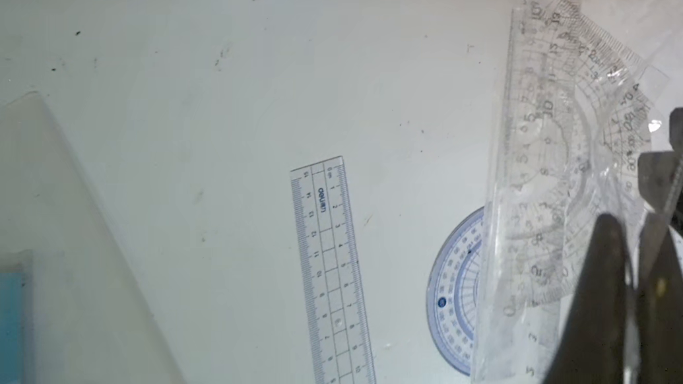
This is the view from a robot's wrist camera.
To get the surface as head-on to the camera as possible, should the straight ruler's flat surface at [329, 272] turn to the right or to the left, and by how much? turn it 12 deg to the right
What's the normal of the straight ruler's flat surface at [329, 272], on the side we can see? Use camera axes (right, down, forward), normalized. [-0.20, 0.06, -0.98]
